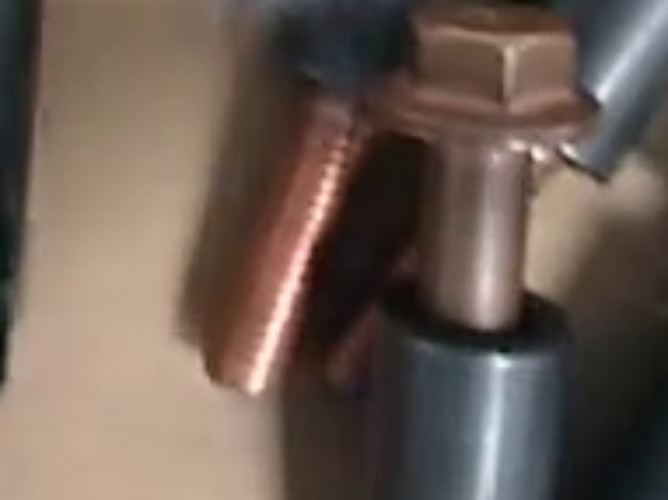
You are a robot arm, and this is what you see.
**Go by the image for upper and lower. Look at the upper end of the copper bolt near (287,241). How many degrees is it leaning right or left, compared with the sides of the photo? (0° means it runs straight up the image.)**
right by 22°

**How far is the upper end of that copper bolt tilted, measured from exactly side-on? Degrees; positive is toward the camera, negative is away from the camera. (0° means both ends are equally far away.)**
13

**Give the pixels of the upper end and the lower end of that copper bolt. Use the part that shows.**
(343,100) and (229,388)

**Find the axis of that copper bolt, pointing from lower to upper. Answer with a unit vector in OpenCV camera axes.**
(0.38, -0.90, -0.21)

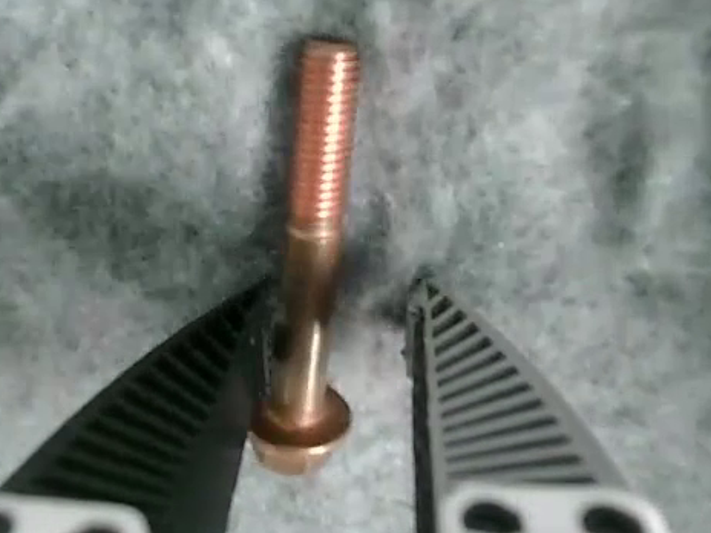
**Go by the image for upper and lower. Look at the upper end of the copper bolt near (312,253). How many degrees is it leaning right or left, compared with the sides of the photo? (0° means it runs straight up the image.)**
right by 5°

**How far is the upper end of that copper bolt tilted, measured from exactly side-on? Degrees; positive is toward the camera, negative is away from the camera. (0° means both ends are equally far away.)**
28

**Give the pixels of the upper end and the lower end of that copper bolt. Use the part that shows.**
(330,41) and (294,474)

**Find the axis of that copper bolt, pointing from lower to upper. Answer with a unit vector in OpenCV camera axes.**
(0.10, -0.89, -0.44)

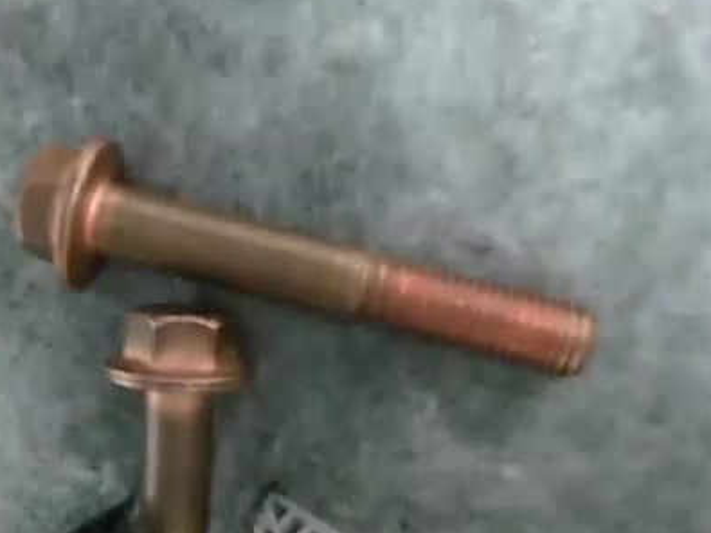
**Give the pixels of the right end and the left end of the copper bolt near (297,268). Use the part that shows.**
(592,350) and (21,191)

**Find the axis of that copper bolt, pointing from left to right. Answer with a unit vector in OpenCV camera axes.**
(0.96, 0.28, -0.02)

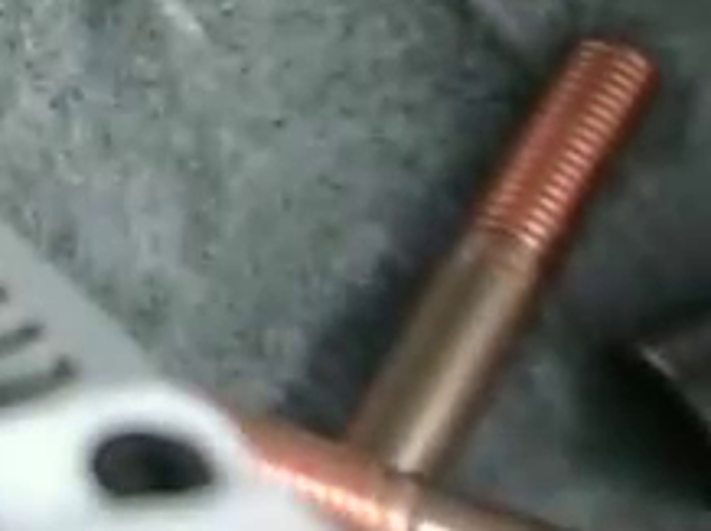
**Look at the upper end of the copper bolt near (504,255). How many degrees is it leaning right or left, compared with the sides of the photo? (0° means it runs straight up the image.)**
right by 29°

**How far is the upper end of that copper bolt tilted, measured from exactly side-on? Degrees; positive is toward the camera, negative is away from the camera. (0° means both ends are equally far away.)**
-22

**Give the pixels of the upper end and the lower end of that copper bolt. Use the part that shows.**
(623,43) and (385,466)

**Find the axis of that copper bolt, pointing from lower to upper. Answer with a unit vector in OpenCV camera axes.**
(0.49, -0.81, 0.32)

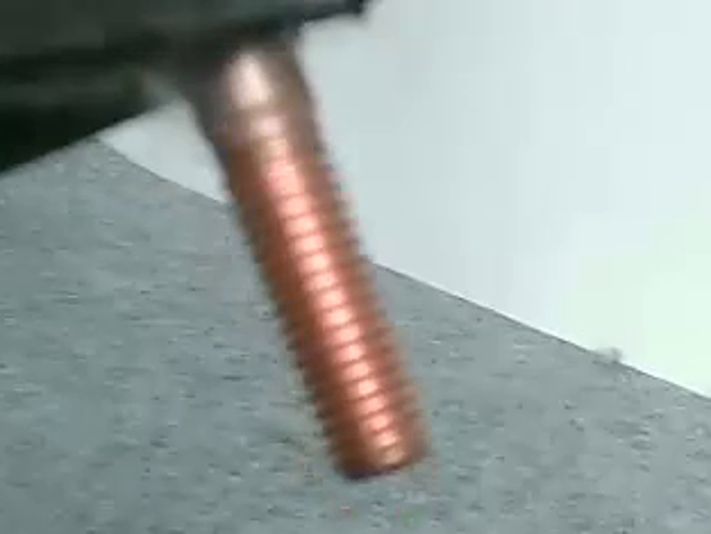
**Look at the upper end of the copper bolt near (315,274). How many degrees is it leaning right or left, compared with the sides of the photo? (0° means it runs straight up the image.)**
left by 21°

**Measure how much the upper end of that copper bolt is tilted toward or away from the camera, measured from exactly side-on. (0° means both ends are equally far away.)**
away from the camera by 5°

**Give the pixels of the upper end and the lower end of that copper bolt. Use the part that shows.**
(230,49) and (390,471)

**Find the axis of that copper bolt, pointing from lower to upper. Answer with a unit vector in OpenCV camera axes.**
(-0.32, -0.94, 0.08)

